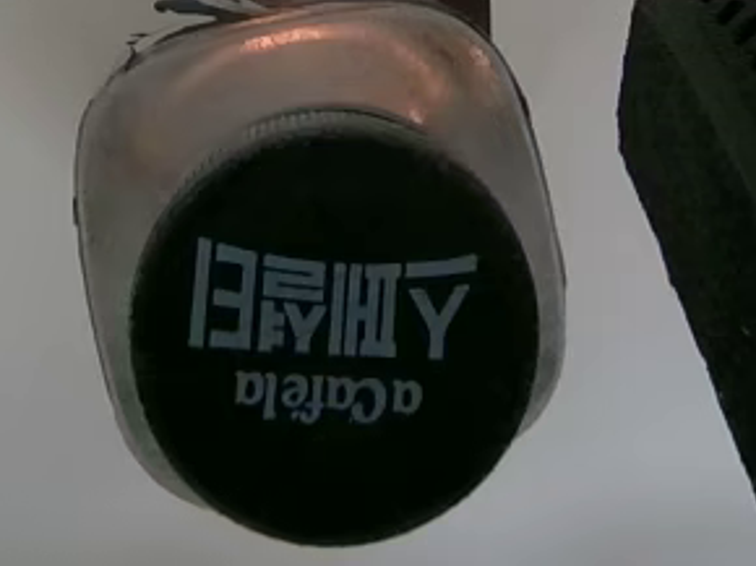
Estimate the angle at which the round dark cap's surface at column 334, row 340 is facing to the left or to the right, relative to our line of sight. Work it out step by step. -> Normal (right, down, forward): x=0.05, y=0.19, z=-0.98
Result: 1° to the right
